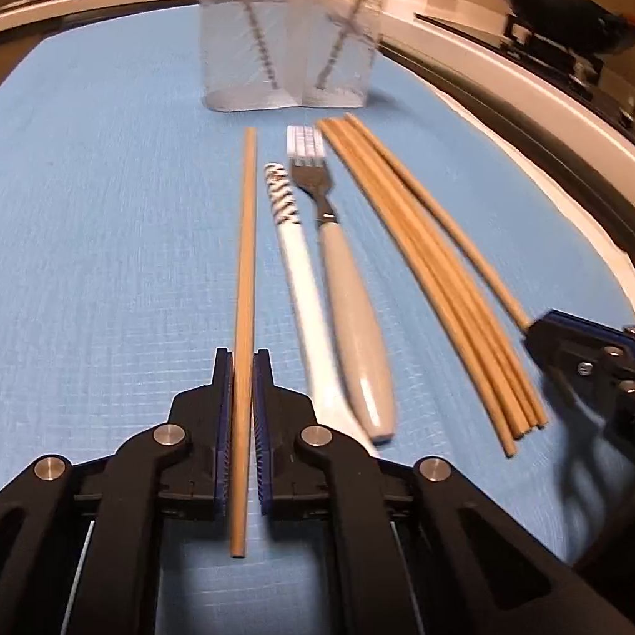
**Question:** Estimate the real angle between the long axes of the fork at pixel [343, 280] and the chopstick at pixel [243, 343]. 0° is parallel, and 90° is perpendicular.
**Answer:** 3 degrees

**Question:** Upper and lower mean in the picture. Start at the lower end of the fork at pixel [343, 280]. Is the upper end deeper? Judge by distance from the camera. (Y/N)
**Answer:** Y

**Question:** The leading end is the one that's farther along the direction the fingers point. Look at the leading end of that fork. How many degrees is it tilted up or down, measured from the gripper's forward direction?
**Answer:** 28 degrees up

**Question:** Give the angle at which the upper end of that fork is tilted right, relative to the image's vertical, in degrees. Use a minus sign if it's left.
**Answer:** -15

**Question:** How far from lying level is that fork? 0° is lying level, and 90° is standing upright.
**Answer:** 3 degrees

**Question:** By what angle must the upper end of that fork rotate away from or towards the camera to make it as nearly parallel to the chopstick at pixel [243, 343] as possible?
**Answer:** 0 degrees

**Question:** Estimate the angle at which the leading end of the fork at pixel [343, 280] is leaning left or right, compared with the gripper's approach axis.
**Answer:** 1 degree left

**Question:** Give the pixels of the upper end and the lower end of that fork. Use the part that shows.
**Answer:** [294, 124] and [381, 440]

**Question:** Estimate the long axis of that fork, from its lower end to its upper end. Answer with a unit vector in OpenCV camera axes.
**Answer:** (-0.15, -0.78, 0.61)

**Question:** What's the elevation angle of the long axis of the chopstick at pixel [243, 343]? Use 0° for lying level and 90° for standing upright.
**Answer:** 2 degrees

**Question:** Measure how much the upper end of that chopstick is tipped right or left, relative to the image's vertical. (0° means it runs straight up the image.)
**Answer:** 2 degrees right

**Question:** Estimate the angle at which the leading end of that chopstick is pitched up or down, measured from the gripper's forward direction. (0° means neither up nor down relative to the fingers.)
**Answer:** 29 degrees up

